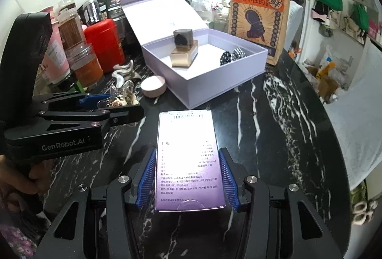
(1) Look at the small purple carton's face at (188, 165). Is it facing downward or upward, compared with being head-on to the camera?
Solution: Upward.
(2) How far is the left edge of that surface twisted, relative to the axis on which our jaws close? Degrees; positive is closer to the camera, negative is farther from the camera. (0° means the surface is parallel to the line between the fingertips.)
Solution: 0
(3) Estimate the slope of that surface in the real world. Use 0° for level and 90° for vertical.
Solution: 6 degrees.
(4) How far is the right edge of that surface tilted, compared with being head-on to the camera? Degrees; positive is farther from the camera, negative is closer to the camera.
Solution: 0
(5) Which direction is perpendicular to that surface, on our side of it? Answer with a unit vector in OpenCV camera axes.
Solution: x=0.01, y=-0.56, z=-0.83
